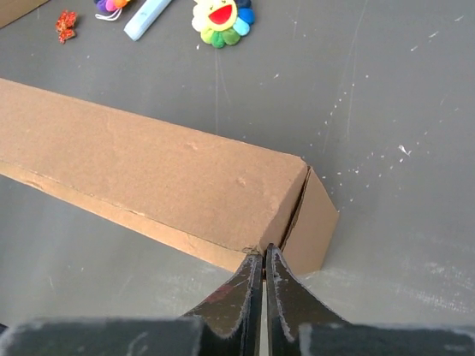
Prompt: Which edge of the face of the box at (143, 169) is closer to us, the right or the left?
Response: Right.

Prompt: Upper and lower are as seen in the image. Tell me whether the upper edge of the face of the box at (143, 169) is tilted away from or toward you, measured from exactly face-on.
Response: Away.

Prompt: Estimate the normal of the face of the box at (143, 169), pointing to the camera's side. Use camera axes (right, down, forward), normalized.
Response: [-0.29, -0.44, -0.85]

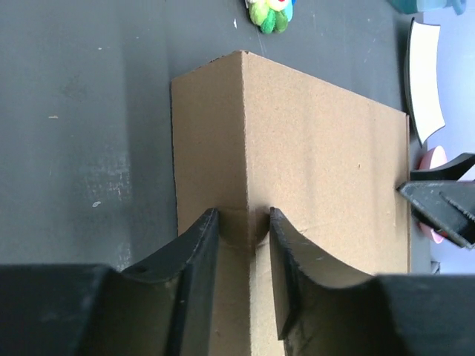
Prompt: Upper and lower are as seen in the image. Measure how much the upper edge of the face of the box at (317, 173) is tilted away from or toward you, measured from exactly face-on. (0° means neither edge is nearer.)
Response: Away by 1 degree.

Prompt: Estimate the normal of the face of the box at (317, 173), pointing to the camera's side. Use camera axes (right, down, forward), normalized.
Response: [0.71, 0.00, -0.70]

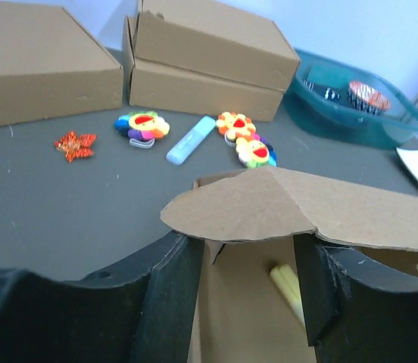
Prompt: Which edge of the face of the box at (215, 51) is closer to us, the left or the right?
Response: Left.

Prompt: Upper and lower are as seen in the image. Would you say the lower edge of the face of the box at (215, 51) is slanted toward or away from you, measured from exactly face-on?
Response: Away.

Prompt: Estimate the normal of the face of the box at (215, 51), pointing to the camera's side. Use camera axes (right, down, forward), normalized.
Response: [0.16, 0.65, -0.75]

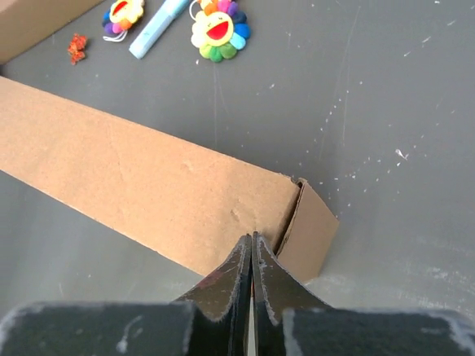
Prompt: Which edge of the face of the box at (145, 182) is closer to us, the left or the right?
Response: Right.

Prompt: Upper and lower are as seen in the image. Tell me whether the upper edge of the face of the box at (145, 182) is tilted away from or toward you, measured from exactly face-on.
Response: Away.

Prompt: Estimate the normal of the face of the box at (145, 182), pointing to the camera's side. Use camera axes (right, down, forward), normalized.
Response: [-0.34, -0.35, -0.87]

